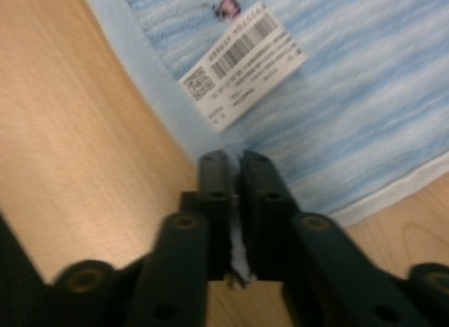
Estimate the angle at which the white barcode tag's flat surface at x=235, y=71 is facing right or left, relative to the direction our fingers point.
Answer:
Left by 4 degrees
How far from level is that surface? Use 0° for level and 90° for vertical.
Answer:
9 degrees
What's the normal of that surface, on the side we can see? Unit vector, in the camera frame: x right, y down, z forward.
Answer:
[0.02, -0.03, -1.00]
